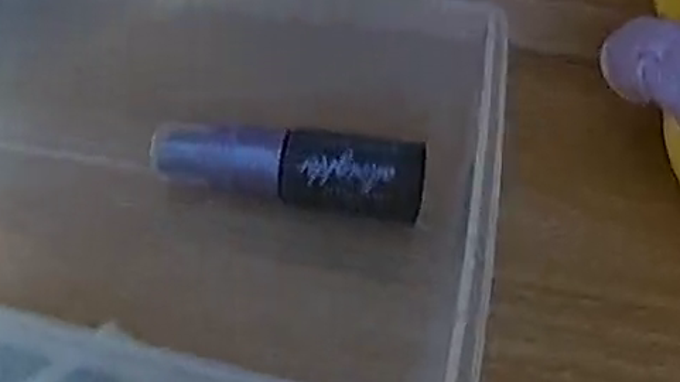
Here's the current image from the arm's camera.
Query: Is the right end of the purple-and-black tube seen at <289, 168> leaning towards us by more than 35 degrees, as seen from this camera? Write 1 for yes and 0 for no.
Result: 0
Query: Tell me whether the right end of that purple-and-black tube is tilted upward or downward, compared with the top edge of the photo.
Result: downward
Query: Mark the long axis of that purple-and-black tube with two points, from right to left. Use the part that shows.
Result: <424, 189> and <154, 149>
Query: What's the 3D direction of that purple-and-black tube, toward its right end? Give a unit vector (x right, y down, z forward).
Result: x=0.97, y=0.15, z=-0.20
